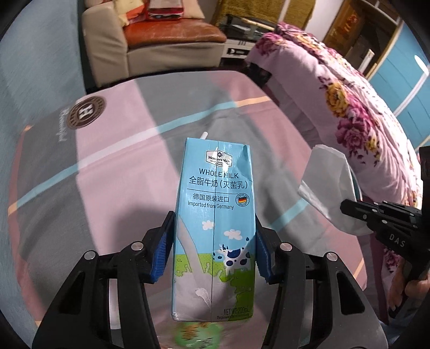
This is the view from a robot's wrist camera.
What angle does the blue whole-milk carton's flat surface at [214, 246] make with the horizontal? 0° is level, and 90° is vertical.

2 degrees.

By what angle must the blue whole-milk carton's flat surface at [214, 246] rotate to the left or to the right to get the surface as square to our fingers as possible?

Turn it 11 degrees left.

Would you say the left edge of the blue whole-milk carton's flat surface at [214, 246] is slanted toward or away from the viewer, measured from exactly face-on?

Toward.

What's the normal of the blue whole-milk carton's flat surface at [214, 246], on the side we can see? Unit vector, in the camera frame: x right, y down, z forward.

(0.18, -0.41, -0.90)

